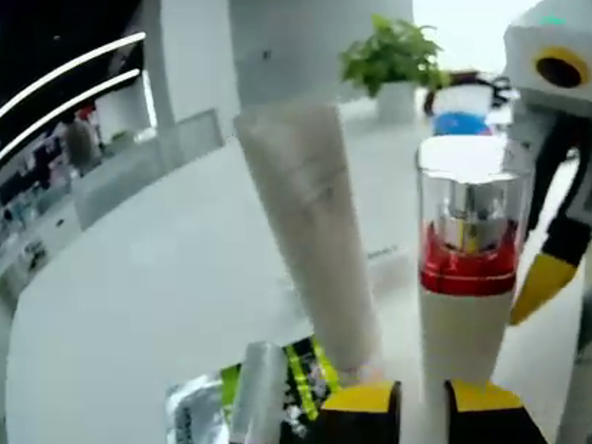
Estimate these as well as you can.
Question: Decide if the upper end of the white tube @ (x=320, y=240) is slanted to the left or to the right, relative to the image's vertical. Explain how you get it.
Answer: Ends: upper (x=291, y=99); lower (x=363, y=378)
Result: To the left.

